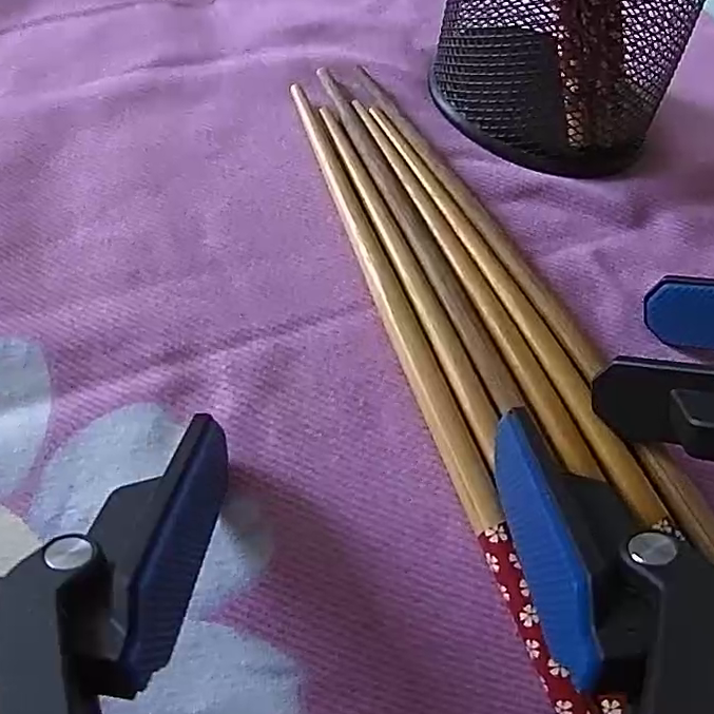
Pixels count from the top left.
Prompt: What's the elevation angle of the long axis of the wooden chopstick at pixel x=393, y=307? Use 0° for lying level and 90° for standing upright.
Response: 2°.

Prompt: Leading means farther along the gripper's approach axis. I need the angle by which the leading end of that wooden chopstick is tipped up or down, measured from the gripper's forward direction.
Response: 34° up.

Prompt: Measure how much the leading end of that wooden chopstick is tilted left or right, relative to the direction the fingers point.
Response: 22° left.

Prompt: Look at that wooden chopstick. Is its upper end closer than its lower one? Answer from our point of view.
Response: No.

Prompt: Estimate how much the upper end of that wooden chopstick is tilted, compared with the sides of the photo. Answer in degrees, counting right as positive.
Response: -24

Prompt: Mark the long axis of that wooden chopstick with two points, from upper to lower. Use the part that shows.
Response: x=294, y=85 and x=492, y=528

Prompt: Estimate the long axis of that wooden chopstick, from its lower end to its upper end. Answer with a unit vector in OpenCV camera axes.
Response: x=-0.31, y=-0.81, z=0.50

